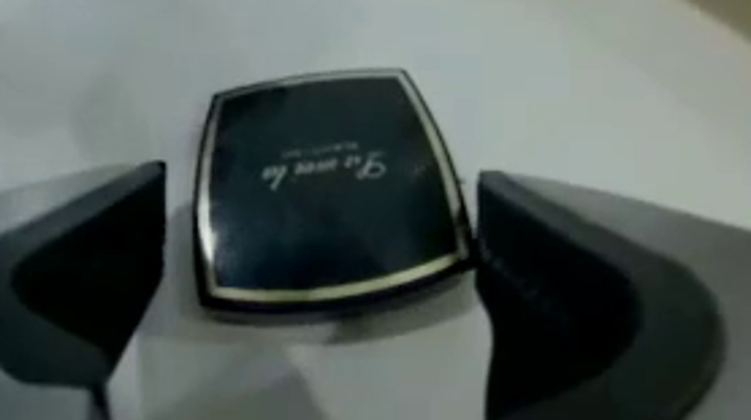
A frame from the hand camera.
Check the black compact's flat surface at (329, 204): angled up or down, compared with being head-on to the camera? up
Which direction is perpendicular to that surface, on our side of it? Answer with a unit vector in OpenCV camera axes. x=0.03, y=-0.35, z=-0.94
